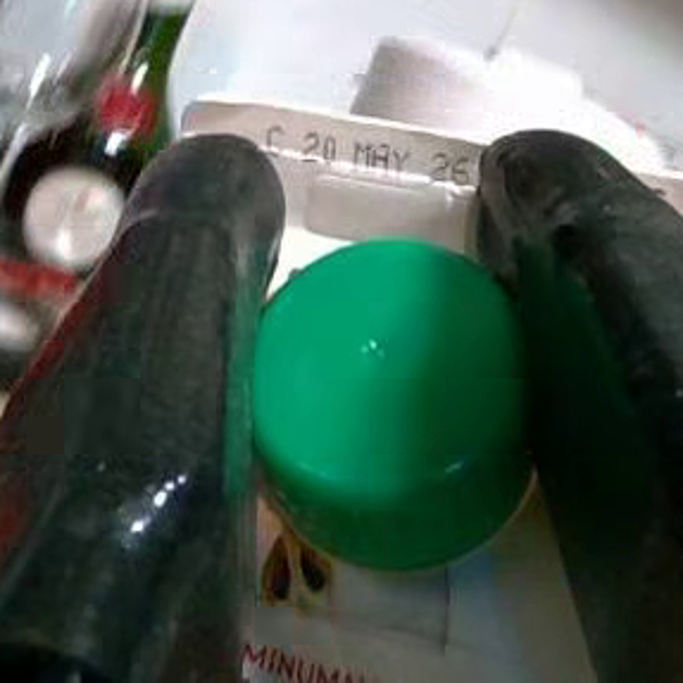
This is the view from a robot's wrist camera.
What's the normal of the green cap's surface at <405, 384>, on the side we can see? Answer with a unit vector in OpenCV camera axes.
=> x=-0.03, y=-0.50, z=-0.87
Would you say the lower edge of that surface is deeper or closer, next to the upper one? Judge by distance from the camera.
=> Closer.
